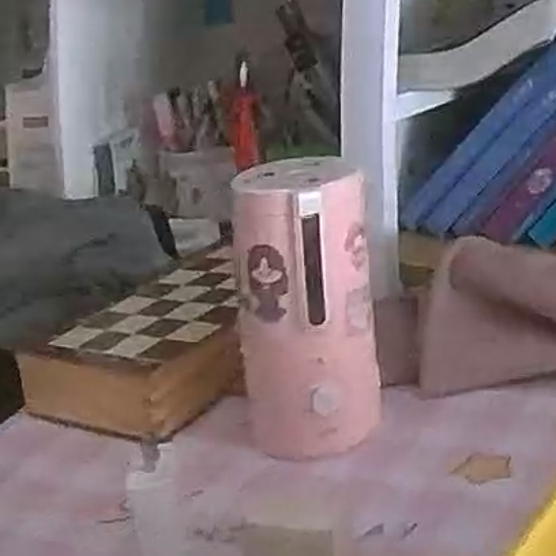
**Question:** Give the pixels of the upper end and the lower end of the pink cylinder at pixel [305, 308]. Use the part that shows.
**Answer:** [303, 159] and [315, 457]

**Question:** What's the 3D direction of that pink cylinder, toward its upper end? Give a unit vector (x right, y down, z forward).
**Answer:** x=-0.07, y=-0.95, z=-0.31

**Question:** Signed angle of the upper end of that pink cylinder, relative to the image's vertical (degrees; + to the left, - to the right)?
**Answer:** 2

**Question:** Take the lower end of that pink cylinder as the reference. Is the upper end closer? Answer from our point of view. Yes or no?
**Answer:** Yes

